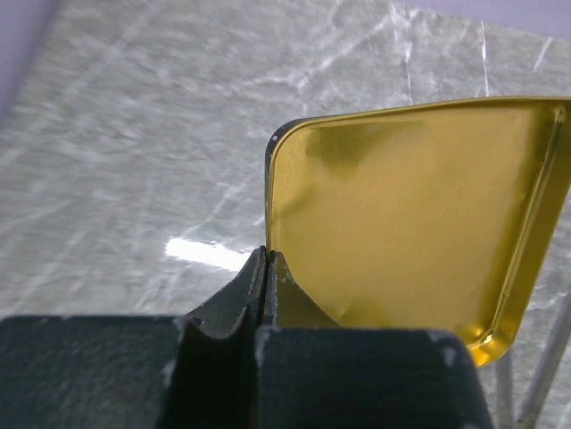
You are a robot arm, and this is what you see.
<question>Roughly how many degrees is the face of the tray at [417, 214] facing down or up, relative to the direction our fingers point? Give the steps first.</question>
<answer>Normal (right, down, forward): x=0.36, y=0.40, z=-0.84
Fingers: x=0.01, y=-0.77, z=0.64
Result: 25° up.</answer>
